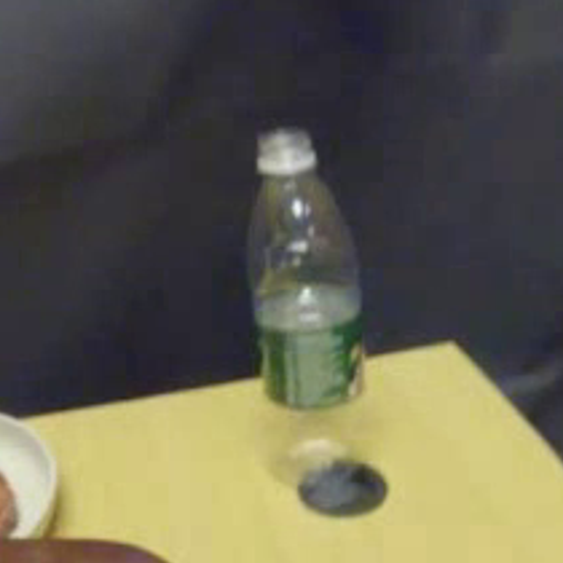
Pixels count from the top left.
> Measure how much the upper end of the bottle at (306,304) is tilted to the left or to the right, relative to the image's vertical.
left by 4 degrees
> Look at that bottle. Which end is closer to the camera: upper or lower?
upper
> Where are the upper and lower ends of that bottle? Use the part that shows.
(287,129) and (311,481)
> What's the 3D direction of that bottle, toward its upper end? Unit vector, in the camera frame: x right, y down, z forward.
x=-0.06, y=-0.98, z=-0.21
